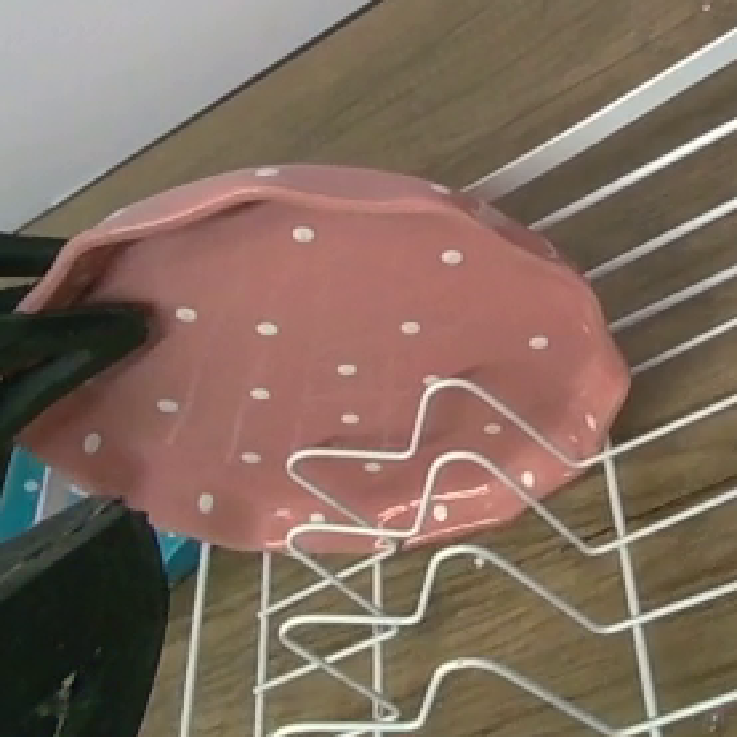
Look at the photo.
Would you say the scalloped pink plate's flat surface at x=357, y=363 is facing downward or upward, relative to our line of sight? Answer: Down
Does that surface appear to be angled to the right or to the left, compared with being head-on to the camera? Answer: Left
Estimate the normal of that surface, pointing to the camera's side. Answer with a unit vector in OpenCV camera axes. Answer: (-0.09, 0.76, -0.65)
